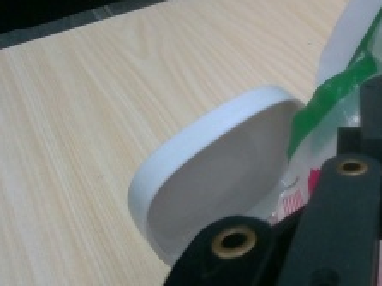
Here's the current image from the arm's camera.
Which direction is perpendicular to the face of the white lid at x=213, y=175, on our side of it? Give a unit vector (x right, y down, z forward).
(0.58, 0.63, -0.52)
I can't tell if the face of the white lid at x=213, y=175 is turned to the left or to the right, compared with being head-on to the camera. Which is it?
Right
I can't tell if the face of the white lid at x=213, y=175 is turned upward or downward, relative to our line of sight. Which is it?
Down
